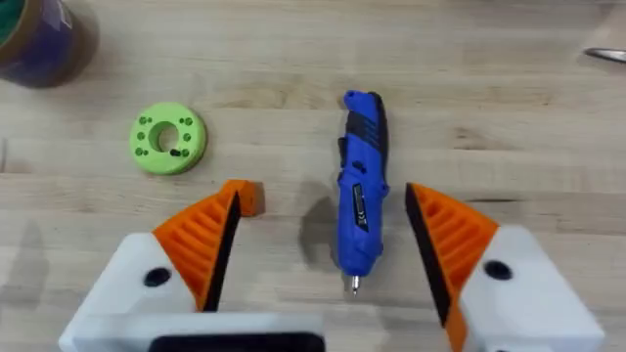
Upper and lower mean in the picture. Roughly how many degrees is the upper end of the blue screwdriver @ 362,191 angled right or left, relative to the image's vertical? Right by 4 deg.
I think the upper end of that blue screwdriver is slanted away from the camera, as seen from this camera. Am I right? Yes.
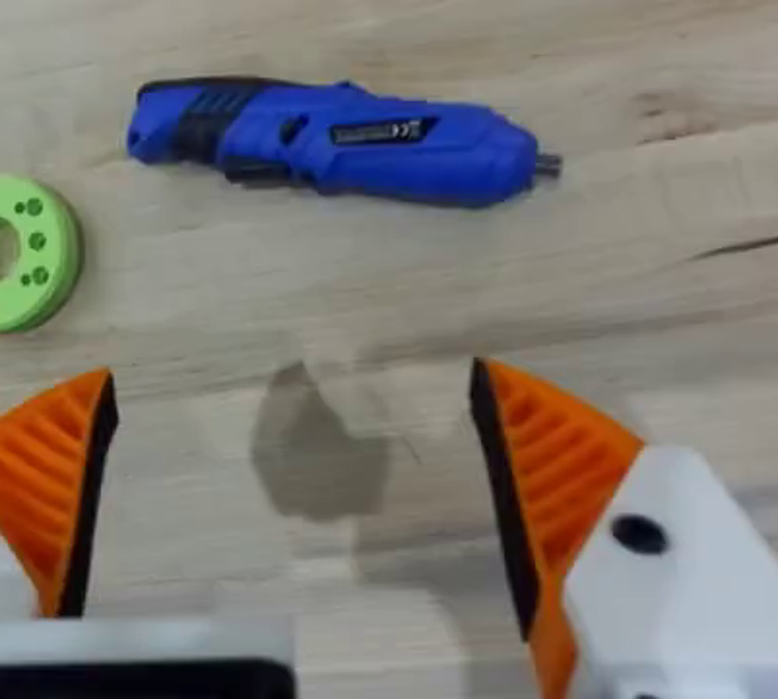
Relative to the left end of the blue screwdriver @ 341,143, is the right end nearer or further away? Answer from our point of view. Nearer.
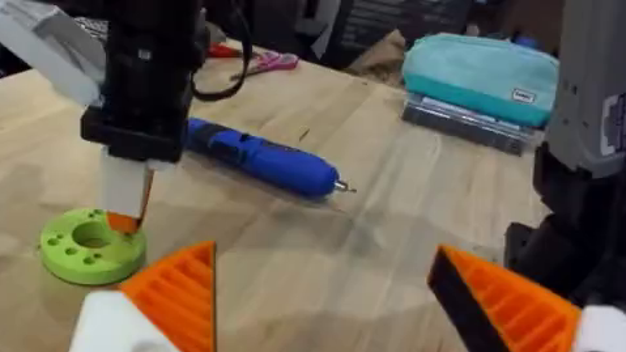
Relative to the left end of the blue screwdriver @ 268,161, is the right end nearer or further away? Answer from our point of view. Nearer.
